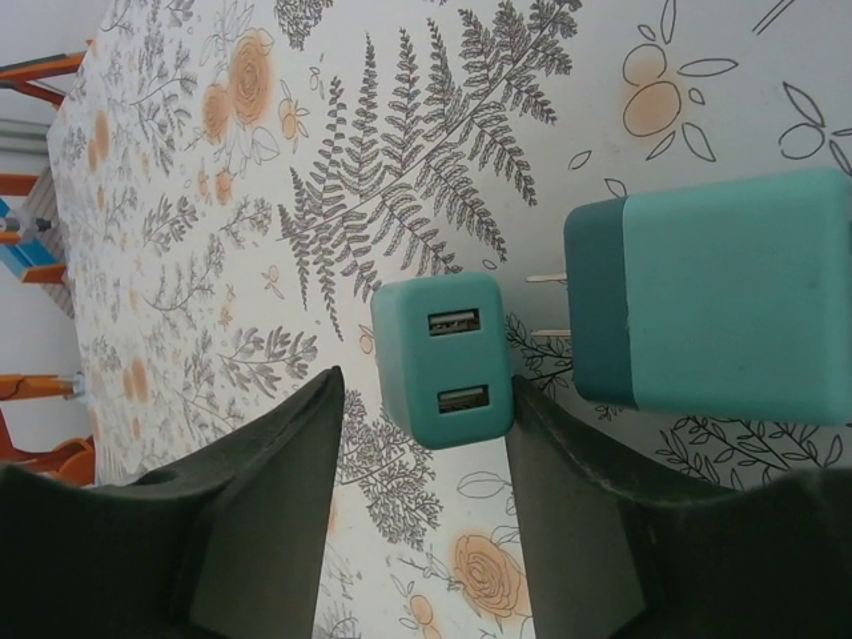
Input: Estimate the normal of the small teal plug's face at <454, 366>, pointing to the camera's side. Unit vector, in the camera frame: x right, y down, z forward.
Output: (0.15, 0.10, -0.98)
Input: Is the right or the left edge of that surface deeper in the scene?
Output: the right edge
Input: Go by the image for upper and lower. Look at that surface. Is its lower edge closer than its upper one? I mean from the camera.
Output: nope
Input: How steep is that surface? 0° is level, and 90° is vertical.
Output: 55 deg
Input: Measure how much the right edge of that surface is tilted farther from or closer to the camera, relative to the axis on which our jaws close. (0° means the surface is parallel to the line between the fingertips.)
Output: farther from the camera by 9 deg
